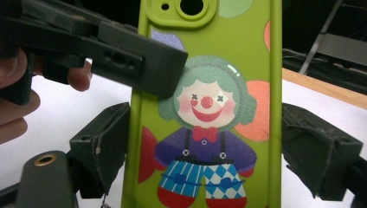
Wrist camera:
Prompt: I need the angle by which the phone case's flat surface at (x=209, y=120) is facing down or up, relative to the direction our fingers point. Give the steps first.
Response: Normal (right, down, forward): [-0.09, -0.15, -0.98]
Fingers: [-0.01, -0.31, 0.95]
Result: up by 26 deg

